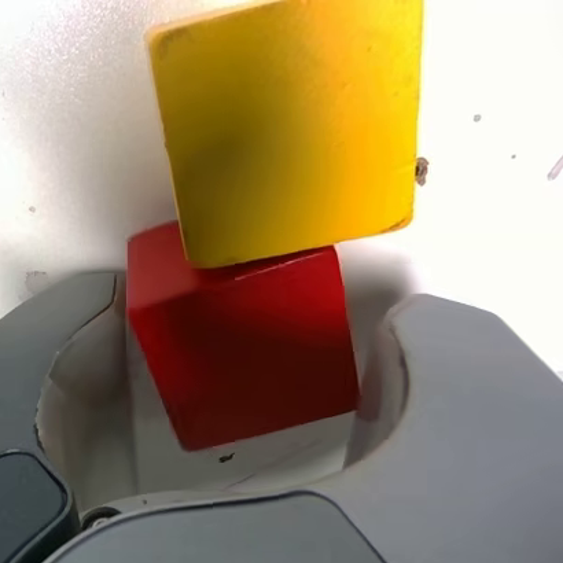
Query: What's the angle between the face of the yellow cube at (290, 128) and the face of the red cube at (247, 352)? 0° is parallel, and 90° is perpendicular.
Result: 1°
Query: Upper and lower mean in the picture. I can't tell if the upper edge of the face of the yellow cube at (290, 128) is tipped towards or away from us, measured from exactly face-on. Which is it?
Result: towards
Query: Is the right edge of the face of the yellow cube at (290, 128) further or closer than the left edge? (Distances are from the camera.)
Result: further
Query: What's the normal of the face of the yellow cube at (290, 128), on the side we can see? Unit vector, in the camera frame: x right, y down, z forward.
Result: (0.21, 0.41, -0.89)
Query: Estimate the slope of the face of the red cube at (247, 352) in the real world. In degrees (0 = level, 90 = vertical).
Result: 3°
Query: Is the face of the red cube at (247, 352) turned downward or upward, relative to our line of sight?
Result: down
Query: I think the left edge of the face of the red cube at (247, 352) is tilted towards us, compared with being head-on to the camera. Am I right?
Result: yes
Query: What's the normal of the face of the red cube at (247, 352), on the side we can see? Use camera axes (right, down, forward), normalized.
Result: (0.21, 0.39, -0.90)
